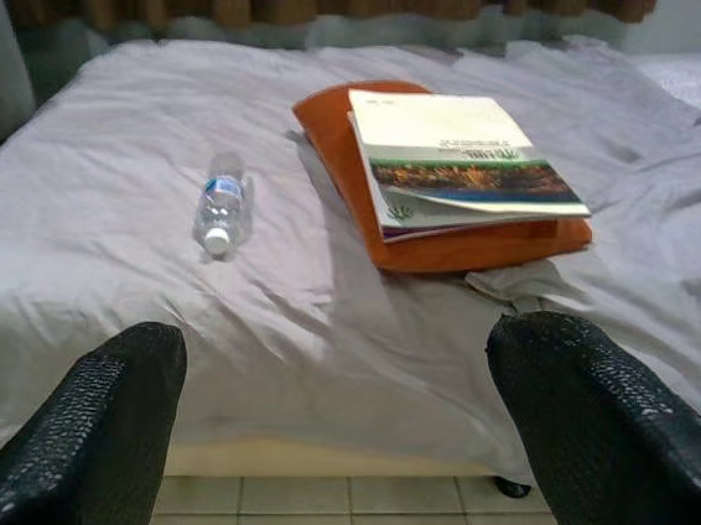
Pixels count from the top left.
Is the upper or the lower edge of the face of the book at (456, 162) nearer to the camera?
Lower.
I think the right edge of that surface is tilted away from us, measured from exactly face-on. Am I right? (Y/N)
Y
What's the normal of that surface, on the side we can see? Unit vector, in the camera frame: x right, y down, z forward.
[0.10, -0.78, -0.62]
